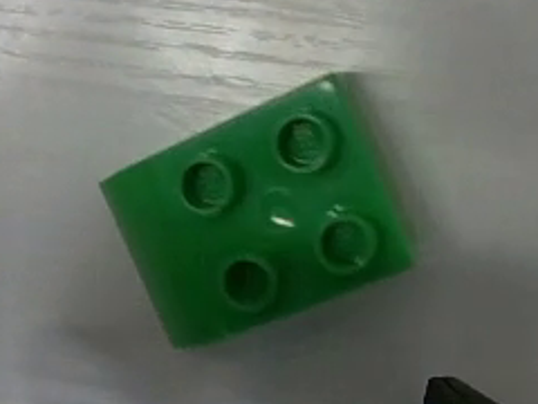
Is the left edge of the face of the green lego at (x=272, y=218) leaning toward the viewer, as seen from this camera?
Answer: No
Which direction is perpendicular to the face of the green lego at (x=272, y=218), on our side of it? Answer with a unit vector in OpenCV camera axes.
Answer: (-0.17, 0.13, -0.98)
